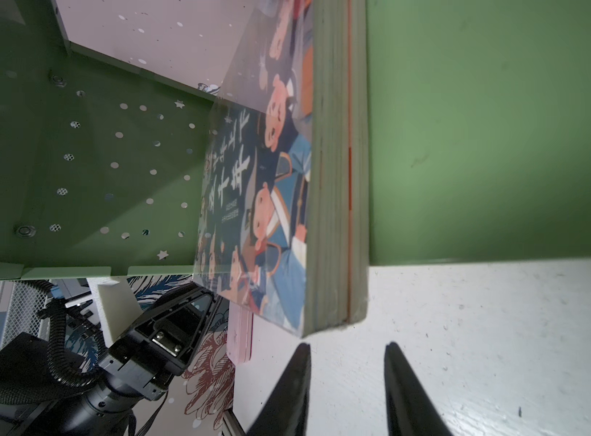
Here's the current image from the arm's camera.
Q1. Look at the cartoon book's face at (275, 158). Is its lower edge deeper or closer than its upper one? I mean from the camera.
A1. Closer.

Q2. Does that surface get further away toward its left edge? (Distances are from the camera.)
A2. Yep.

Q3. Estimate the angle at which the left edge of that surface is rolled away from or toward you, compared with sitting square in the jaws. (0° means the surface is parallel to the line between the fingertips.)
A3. Away by 52 degrees.

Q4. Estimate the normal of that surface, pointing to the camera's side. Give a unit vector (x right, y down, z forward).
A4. [-0.89, -0.10, -0.44]

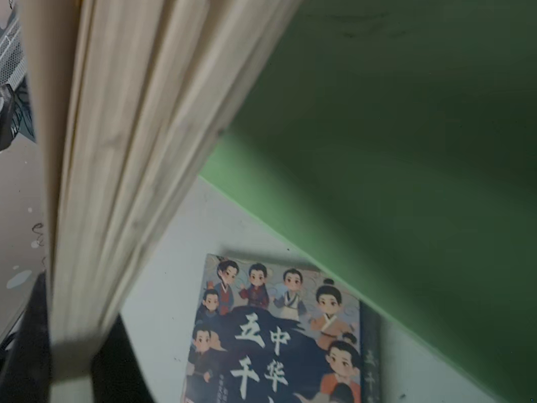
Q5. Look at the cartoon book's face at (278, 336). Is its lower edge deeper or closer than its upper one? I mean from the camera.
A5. Closer.

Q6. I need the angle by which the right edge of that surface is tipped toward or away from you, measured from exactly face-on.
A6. Toward by 30 degrees.

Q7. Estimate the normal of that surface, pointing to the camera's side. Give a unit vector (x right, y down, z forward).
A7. [-0.50, -0.39, -0.77]

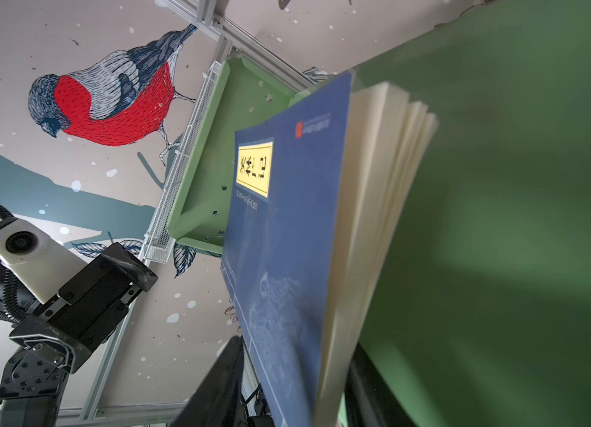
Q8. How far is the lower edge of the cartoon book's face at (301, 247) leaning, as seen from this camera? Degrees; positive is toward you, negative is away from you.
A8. 5

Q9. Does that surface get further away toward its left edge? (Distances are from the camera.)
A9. Yep.

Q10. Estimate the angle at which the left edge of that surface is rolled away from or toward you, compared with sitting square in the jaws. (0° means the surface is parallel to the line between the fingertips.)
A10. Away by 65 degrees.

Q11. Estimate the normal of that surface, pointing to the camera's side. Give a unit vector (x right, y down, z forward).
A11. [-0.89, -0.10, -0.44]

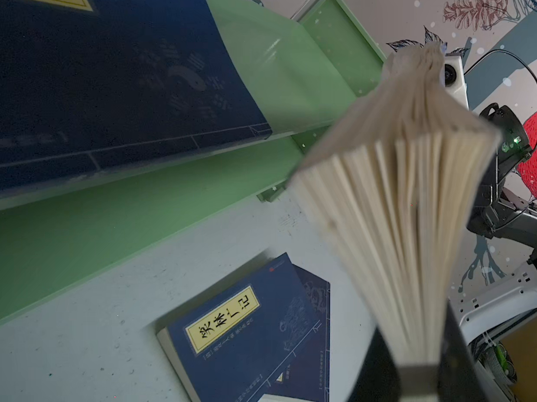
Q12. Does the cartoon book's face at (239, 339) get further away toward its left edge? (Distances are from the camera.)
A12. Nope.

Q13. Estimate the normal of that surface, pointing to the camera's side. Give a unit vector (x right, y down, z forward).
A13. [0.54, -0.48, -0.69]

